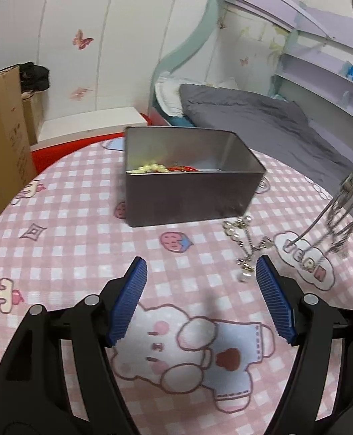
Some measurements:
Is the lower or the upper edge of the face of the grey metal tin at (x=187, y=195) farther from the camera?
the lower edge
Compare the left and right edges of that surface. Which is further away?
the right edge
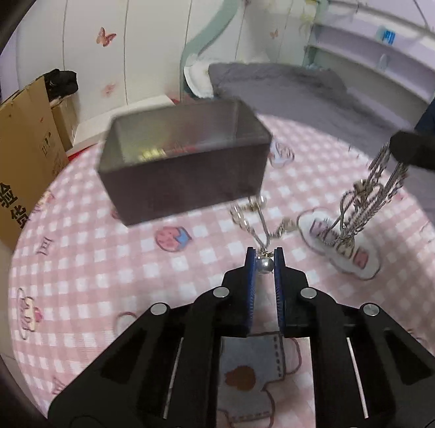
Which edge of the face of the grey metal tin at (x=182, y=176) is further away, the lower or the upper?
the lower edge
